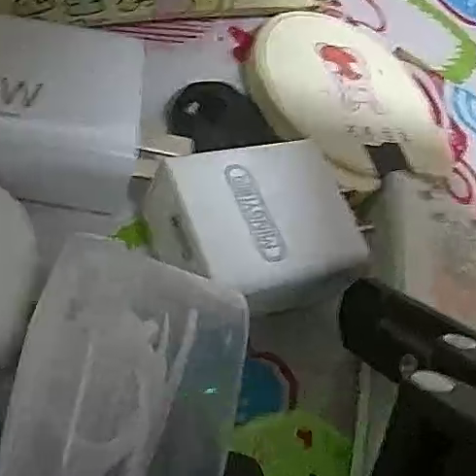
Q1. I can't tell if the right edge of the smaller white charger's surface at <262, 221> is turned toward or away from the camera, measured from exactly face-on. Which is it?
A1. Away.

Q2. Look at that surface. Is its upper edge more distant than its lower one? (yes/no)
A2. Yes.

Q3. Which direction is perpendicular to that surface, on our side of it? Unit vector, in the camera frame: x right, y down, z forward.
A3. (0.35, -0.46, -0.81)

